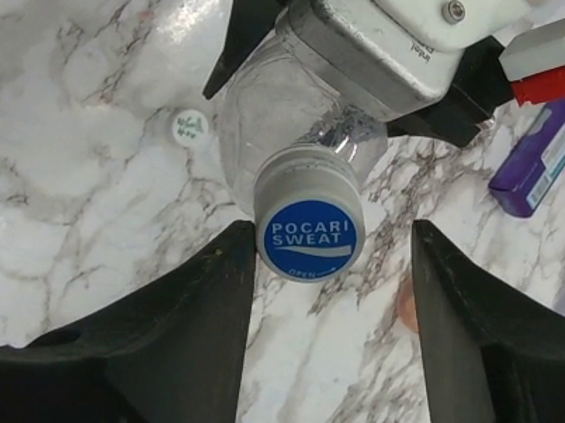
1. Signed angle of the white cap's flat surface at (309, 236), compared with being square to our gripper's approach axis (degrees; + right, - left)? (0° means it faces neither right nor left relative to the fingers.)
6
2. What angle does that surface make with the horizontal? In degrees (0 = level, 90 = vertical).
34°
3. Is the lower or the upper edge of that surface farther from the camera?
lower
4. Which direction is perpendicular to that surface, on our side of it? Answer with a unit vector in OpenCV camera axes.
x=-0.02, y=0.49, z=-0.87
